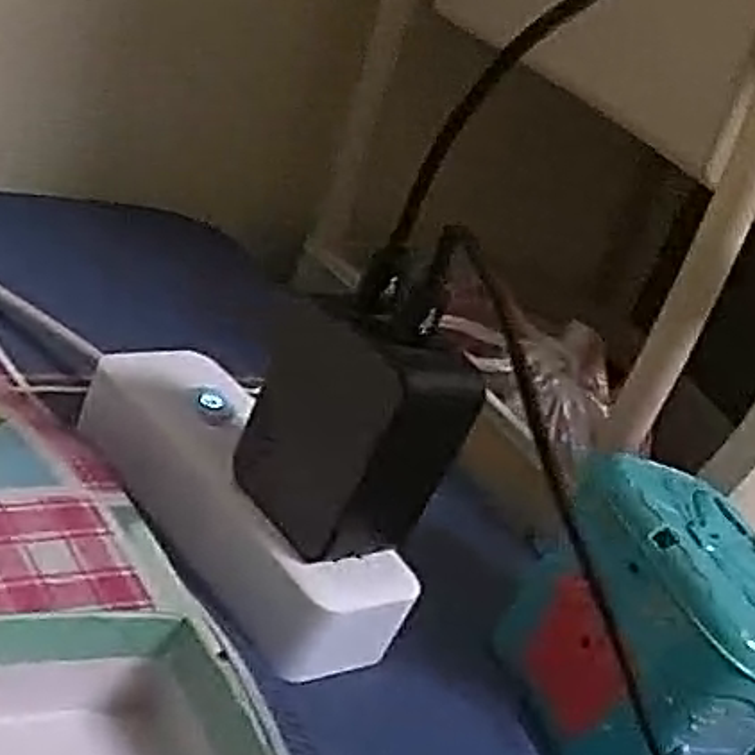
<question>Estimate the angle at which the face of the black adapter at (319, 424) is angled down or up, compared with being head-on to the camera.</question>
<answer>6 degrees down</answer>
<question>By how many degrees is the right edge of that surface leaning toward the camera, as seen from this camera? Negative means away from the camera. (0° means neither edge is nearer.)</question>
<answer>41</answer>
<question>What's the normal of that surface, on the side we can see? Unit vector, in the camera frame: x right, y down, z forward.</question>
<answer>[-0.62, 0.05, -0.78]</answer>
